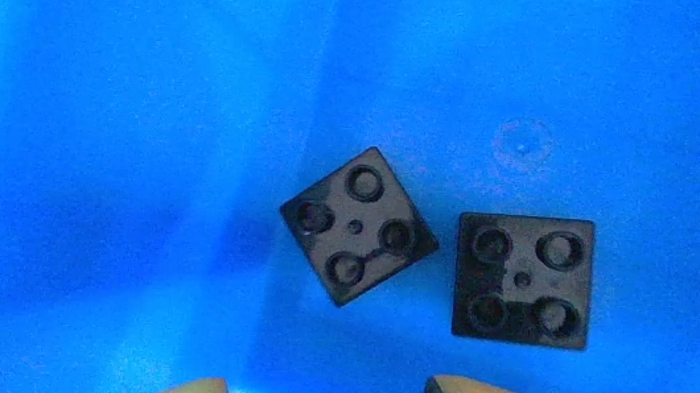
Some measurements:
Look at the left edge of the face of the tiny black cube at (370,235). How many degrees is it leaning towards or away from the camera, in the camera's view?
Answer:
Away from the camera by 4°.
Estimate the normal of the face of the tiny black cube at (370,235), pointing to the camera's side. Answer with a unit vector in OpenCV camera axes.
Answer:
[-0.11, -0.02, -0.99]
